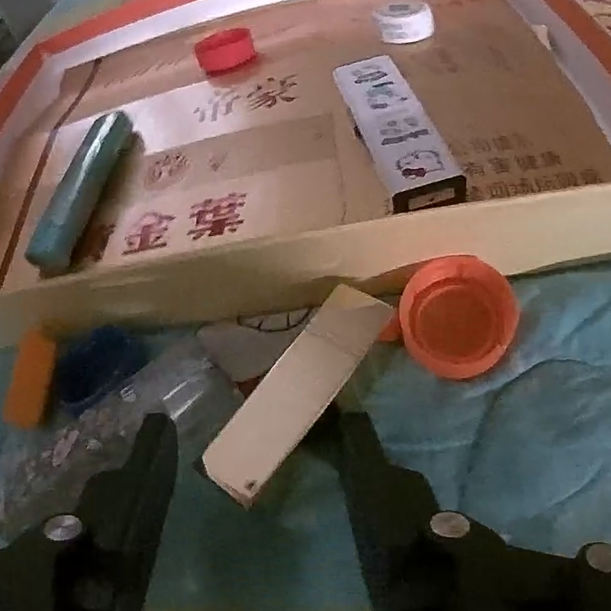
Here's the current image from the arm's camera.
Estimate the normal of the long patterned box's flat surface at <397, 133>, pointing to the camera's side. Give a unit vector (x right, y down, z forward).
(-0.24, -0.50, -0.83)
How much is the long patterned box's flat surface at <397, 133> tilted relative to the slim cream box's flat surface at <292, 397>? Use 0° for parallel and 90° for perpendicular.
15°.
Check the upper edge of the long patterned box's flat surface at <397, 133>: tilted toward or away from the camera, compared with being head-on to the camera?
Away.
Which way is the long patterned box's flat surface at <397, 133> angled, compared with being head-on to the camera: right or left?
Left.
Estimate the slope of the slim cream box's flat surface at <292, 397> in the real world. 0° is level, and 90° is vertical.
15°.
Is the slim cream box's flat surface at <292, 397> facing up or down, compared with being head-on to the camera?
Up.
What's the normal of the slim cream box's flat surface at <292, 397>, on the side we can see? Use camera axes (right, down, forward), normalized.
(0.02, -0.49, -0.87)
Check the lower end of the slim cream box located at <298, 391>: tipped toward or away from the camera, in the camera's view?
Toward.
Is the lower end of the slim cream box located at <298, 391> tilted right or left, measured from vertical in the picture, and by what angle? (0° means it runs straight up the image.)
Left by 38°.
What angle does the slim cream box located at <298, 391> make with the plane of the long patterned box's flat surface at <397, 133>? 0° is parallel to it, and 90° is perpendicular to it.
7°.
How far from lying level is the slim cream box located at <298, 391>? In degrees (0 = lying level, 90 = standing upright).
5°.
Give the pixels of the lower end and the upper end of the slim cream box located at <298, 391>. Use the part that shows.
<220, 488> and <372, 291>
